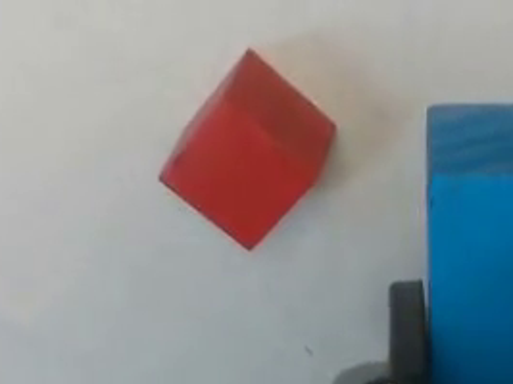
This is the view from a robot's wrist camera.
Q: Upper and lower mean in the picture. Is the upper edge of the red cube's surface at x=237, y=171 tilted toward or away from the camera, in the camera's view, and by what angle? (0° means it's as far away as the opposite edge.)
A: 28 degrees toward
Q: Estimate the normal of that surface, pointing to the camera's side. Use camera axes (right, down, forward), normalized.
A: x=-0.20, y=0.47, z=-0.86
